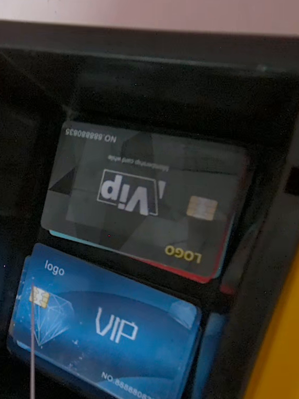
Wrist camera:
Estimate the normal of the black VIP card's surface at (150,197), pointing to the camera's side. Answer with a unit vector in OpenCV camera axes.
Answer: x=-0.15, y=-0.07, z=-0.99
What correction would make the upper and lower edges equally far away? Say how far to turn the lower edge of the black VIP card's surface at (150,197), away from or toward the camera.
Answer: Turn it 4 deg away from the camera
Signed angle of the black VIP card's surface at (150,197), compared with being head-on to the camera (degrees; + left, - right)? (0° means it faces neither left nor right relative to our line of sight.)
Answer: 9
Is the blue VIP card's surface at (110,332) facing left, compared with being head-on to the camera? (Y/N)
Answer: Y
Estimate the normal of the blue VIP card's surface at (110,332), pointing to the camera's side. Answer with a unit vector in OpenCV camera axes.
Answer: x=-0.18, y=-0.06, z=-0.98
